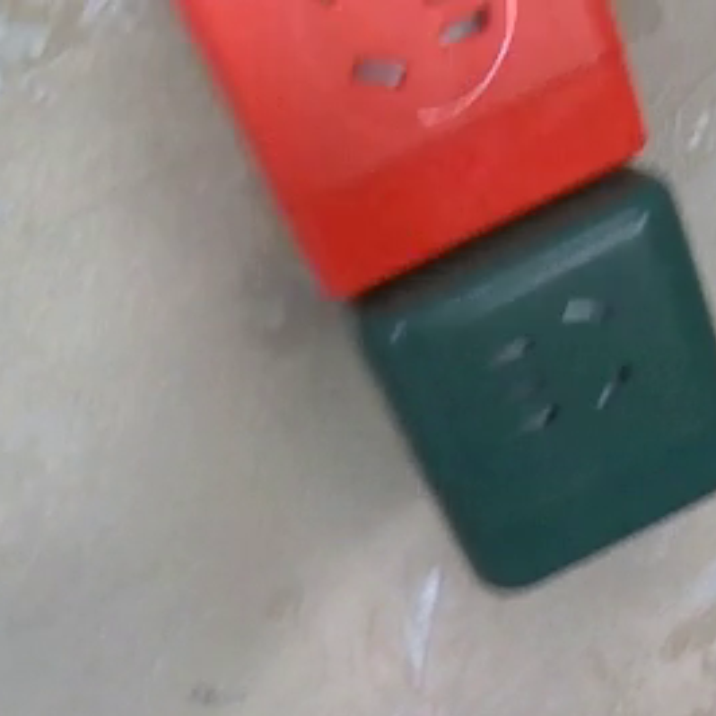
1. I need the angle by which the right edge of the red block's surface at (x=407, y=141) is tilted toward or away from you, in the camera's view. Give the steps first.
Normal (right, down, forward): [0.11, 0.30, -0.95]
Result: 9° away from me
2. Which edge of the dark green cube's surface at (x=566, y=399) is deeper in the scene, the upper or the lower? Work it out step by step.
Normal (right, down, forward): [0.12, 0.21, -0.97]
Result: the lower edge
